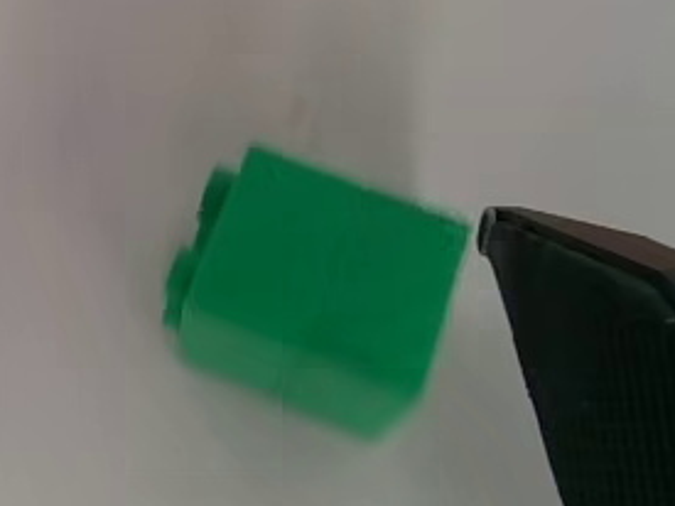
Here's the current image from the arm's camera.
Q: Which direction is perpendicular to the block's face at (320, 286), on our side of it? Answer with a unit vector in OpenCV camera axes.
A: x=0.10, y=-0.37, z=-0.92
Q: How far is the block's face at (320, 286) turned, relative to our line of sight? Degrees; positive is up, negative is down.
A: 20
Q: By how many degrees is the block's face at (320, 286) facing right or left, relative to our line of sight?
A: right by 5 degrees
